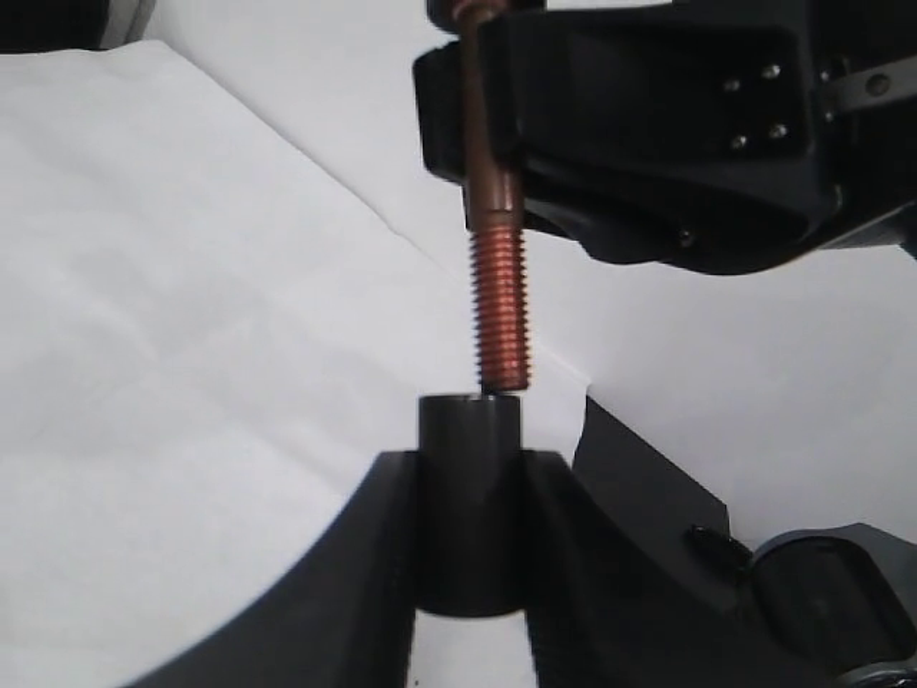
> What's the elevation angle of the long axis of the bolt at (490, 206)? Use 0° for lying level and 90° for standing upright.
30°.
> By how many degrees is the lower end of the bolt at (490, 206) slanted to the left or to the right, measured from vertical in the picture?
To the right by 8°.
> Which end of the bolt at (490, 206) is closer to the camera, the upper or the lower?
The lower end.
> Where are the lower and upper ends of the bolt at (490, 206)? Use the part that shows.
(515, 393) and (462, 2)
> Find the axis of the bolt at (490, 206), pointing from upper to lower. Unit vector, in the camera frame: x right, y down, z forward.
x=0.12, y=0.98, z=-0.19
